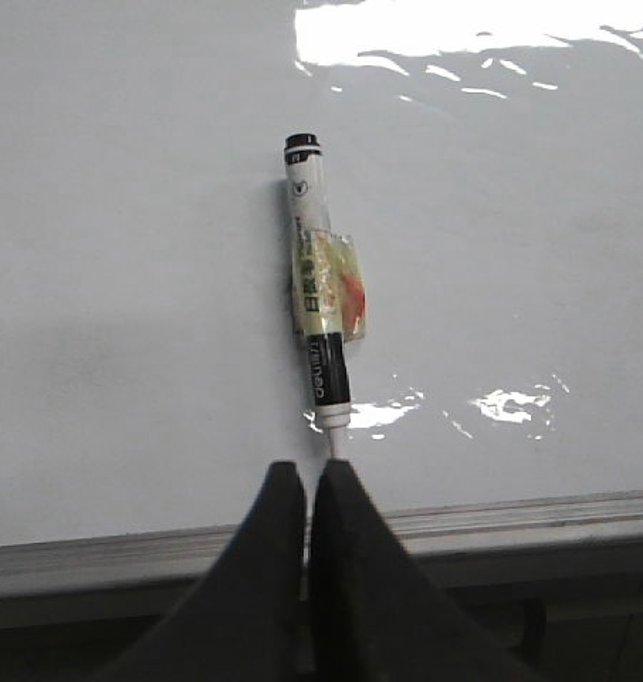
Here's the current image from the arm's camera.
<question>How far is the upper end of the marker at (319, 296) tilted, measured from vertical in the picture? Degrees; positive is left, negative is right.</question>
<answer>7</answer>
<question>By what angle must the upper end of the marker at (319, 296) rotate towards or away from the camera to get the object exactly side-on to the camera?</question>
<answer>Turn it towards the camera by 4 degrees</answer>
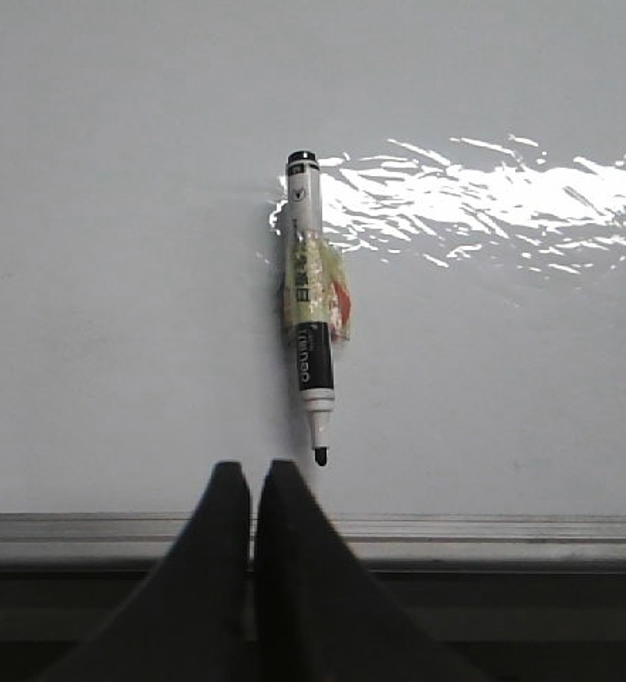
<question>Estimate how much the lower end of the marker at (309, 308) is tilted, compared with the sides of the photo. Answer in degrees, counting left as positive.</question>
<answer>-4</answer>
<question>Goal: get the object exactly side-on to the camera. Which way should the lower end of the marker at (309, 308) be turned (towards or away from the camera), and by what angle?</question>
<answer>Turn it away from the camera by 17 degrees</answer>
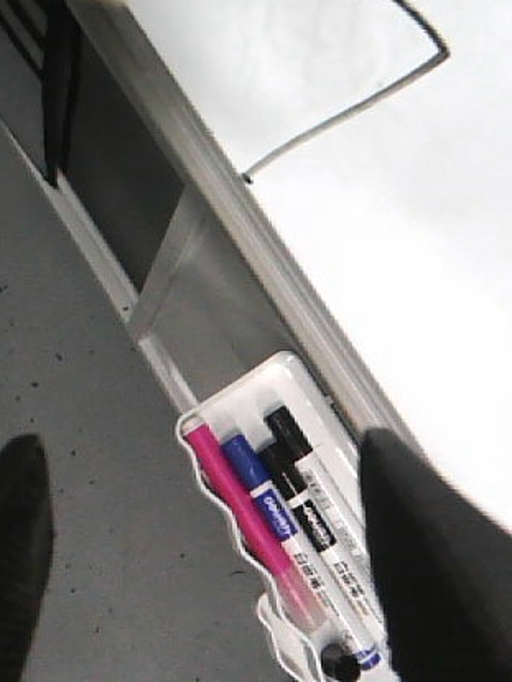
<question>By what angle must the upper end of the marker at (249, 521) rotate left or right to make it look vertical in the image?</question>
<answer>Turn it right by 33 degrees</answer>
